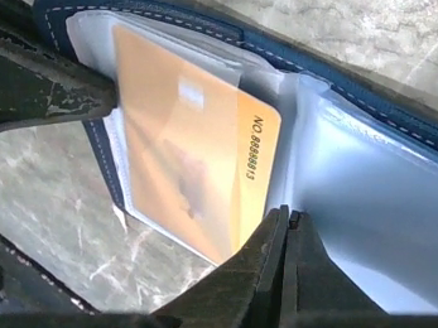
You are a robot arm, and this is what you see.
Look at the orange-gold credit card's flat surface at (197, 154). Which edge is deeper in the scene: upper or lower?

The lower edge.

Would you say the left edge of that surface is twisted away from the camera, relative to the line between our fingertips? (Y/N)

Y

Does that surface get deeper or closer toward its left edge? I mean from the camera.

Deeper.

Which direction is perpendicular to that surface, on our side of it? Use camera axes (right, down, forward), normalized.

[-0.64, 0.52, -0.57]

